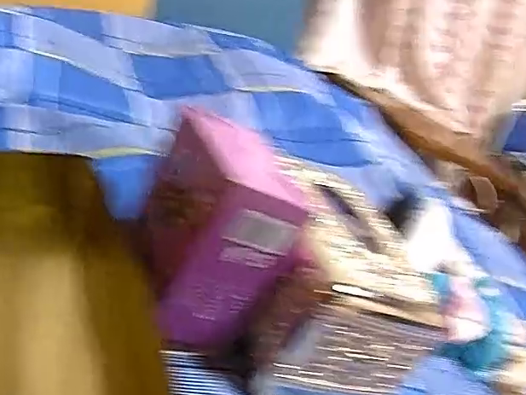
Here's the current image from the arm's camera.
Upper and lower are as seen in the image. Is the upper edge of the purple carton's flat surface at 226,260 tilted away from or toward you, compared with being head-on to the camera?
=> Toward
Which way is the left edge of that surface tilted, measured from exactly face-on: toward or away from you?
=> Toward
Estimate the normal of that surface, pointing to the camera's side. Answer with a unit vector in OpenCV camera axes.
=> [0.31, 0.52, -0.80]
